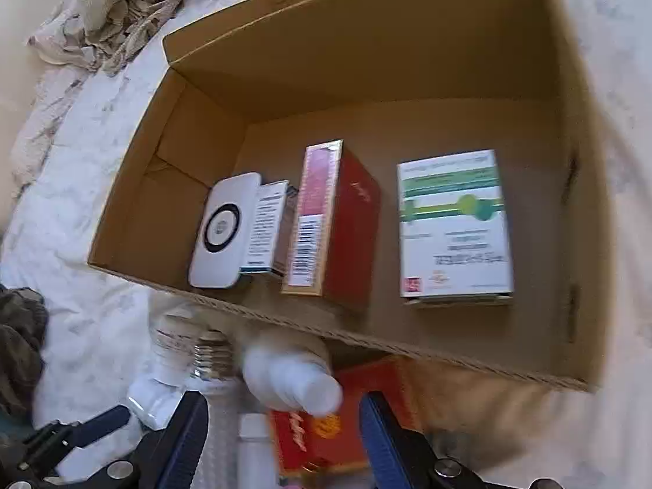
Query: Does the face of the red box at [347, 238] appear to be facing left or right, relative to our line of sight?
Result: right
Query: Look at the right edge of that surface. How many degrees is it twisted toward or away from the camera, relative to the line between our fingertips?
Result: 50 deg away from the camera
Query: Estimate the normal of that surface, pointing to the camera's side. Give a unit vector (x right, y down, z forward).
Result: (0.84, -0.03, -0.54)
